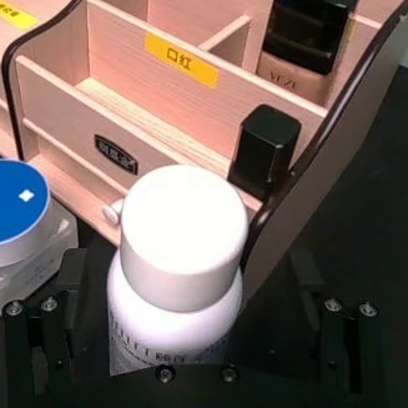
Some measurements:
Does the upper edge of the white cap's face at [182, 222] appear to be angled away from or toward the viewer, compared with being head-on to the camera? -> Away from the viewer.
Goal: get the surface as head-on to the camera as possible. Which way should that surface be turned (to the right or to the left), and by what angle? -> Turn it 6° to the left.
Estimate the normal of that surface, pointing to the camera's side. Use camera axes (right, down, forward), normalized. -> x=0.13, y=-0.49, z=-0.86
